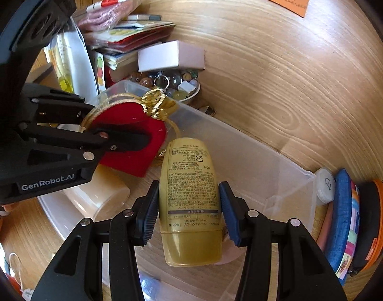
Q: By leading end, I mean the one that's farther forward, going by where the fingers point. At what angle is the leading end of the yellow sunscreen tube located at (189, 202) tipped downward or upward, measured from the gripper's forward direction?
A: 40° up
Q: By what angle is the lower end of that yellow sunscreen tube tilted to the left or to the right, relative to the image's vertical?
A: 5° right
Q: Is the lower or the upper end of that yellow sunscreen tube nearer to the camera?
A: lower
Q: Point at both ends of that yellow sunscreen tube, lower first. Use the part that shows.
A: (195, 266) and (184, 137)
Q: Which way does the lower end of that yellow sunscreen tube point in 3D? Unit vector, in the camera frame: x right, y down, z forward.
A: x=0.09, y=0.82, z=-0.56
